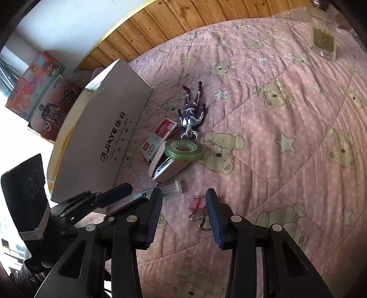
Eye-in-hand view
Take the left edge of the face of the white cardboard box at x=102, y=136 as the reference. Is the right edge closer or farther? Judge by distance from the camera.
farther
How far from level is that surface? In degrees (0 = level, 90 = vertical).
88 deg
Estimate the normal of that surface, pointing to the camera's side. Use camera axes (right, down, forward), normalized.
x=0.86, y=0.05, z=-0.50
